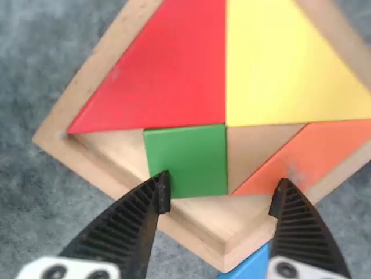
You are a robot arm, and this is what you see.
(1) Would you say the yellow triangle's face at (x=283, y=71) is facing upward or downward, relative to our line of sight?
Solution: Down.
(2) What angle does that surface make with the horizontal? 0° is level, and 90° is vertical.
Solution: 0 deg.
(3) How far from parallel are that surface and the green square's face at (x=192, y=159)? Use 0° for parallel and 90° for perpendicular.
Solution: 2 deg.
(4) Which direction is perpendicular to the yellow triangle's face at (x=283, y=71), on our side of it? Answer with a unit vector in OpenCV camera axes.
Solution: [-0.01, 0.36, -0.93]
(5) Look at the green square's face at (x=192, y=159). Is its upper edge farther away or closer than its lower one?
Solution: Closer.
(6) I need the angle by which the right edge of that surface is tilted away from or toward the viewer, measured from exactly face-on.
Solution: 0 deg.
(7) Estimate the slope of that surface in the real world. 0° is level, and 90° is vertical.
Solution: 2 deg.
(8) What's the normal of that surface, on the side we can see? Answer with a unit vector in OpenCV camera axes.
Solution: [-0.02, 0.40, -0.92]
